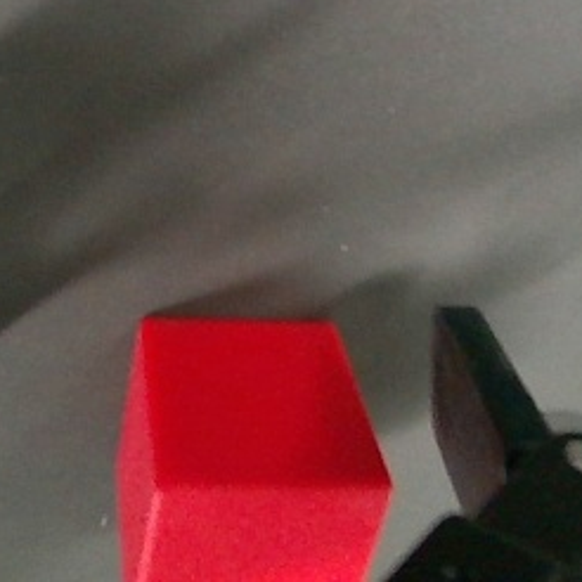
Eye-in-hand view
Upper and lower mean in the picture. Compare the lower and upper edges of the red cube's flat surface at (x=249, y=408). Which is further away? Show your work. Normal (right, down, forward): x=0.17, y=-0.77, z=-0.62
Result: upper
